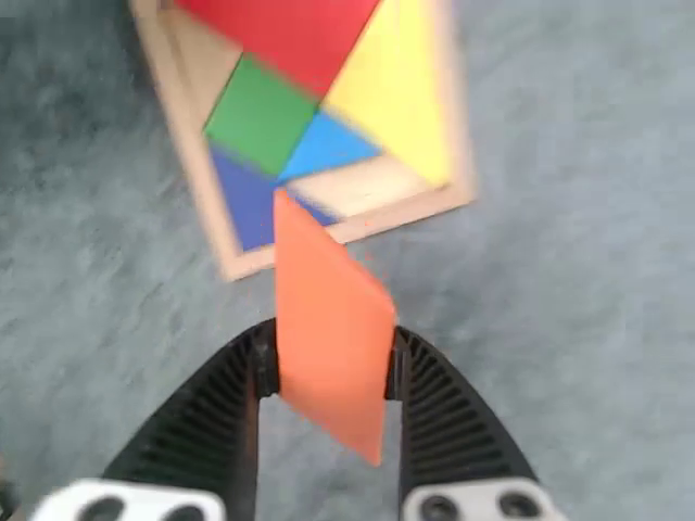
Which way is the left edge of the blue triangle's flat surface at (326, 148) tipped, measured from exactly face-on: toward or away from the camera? Toward.
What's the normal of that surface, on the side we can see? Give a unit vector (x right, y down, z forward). x=0.23, y=0.27, z=-0.94
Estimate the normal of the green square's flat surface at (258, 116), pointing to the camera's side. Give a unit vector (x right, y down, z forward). x=0.21, y=0.26, z=-0.94
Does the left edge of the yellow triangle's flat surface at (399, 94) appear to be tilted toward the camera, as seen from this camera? Yep.
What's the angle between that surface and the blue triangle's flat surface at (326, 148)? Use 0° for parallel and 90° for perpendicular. 2°.
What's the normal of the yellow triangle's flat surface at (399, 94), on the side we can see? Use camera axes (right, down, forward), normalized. x=0.19, y=0.27, z=-0.95
